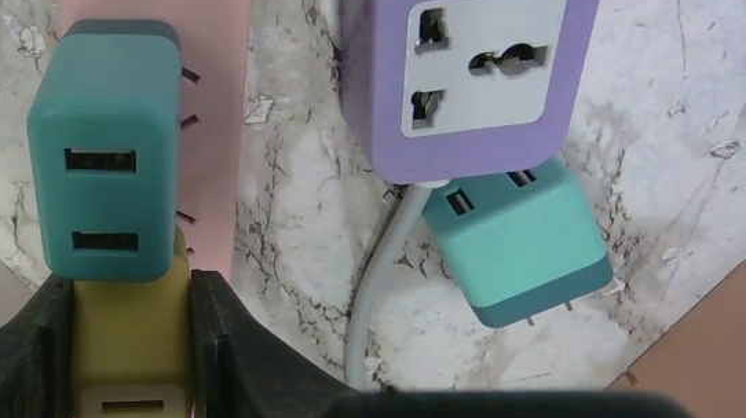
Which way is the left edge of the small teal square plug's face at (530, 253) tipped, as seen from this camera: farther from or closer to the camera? closer
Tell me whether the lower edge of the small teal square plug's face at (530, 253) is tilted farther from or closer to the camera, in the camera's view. farther
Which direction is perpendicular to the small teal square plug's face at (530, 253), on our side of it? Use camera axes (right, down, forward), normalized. [0.23, 0.52, -0.82]
